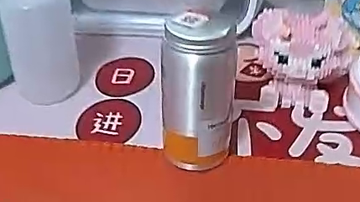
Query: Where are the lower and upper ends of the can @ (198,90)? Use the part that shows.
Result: (195,169) and (202,11)
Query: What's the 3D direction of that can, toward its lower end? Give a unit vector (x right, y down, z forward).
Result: (-0.01, 0.86, 0.51)
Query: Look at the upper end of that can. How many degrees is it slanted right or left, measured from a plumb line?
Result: 1° right
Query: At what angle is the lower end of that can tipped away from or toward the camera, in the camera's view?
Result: 30° away from the camera
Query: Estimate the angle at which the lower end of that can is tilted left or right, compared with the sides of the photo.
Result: 2° left
